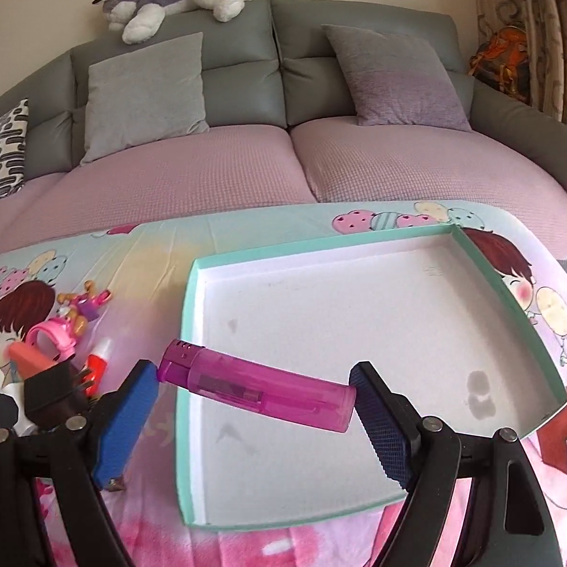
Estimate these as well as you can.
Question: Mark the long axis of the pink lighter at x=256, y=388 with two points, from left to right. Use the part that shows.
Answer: x=162, y=356 and x=352, y=412

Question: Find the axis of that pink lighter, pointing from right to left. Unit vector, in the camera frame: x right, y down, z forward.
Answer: x=-0.97, y=-0.22, z=0.13

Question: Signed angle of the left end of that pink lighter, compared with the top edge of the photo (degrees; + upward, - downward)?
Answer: 16

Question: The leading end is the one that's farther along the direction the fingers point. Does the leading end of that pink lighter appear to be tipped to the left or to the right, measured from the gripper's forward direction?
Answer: Left

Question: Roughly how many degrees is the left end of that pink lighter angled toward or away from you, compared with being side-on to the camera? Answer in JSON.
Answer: {"direction": "away", "degrees": 8}

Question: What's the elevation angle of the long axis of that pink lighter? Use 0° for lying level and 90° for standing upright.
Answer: 7°

